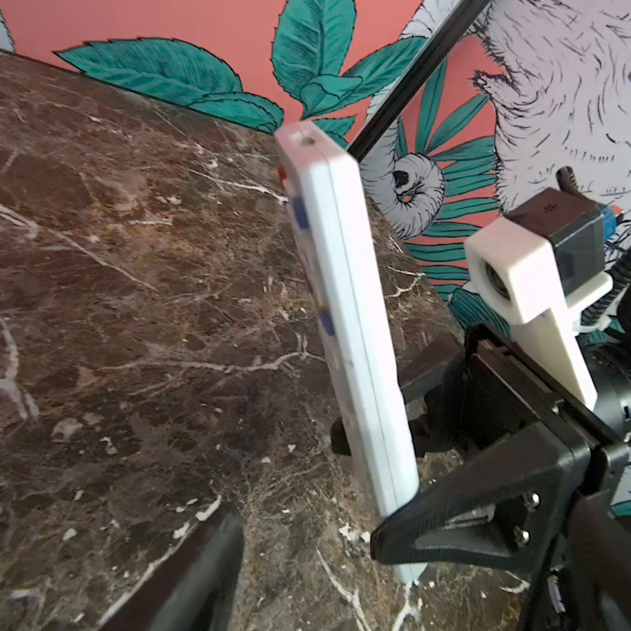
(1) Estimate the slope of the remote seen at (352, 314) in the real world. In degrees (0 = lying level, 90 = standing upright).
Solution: 41 degrees
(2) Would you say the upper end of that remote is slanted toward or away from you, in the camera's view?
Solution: toward
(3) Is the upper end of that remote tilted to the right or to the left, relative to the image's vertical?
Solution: left
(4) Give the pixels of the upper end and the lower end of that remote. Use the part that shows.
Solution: (311, 119) and (394, 514)
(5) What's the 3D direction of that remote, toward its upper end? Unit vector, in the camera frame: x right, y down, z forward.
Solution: x=-0.23, y=-0.81, z=-0.54
